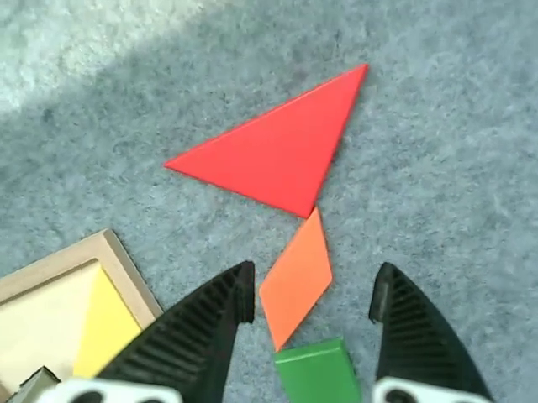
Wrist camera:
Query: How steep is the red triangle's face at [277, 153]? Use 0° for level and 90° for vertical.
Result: 2 degrees
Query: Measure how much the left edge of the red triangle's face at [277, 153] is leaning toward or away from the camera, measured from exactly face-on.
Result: 6 degrees away
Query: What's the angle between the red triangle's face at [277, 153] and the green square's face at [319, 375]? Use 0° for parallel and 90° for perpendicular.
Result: 4 degrees
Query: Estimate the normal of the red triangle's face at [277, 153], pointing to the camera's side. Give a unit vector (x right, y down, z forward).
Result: x=-0.13, y=0.25, z=-0.96
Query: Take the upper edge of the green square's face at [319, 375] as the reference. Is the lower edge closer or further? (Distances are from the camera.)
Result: further
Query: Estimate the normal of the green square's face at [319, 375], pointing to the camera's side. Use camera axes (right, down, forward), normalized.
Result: x=-0.16, y=0.30, z=-0.94
